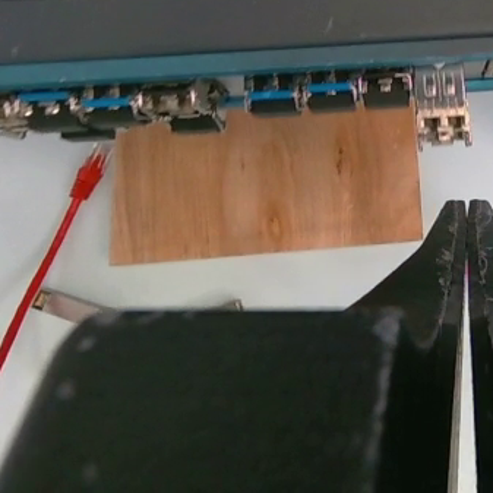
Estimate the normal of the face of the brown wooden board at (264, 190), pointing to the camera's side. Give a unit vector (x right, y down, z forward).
(-0.23, -0.03, -0.97)
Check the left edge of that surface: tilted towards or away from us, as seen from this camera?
Away from us.
